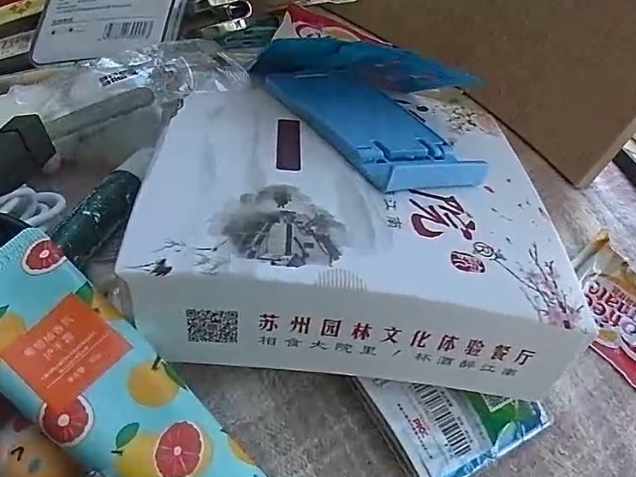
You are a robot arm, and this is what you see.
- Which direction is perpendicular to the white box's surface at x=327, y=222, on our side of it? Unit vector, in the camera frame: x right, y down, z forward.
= (0.14, -0.74, -0.65)
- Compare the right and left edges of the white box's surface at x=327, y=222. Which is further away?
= The right edge
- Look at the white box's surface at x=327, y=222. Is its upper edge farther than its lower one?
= Yes
